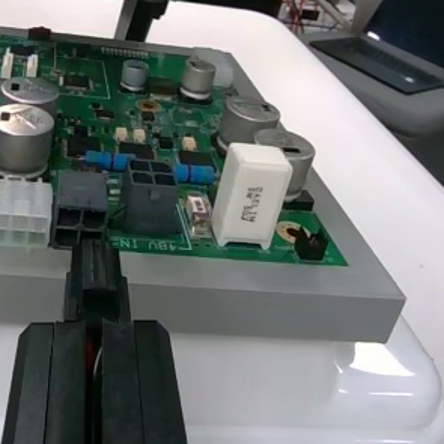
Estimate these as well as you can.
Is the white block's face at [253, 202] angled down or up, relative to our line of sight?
down
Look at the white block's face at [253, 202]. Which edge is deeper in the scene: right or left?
right
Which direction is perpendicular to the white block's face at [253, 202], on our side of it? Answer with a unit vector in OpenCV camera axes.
(0.17, 0.57, -0.80)
